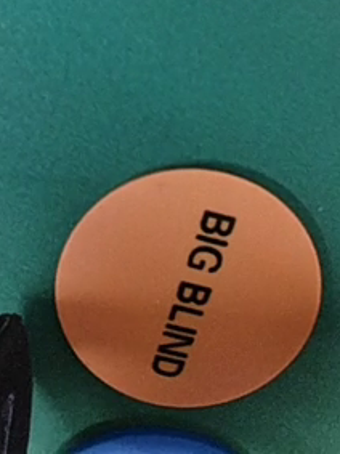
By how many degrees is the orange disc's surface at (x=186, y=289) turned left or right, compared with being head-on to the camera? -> Right by 4°
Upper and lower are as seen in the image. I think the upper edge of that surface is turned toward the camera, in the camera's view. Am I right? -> Yep
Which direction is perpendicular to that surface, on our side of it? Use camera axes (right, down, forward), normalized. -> x=0.03, y=0.28, z=-0.96
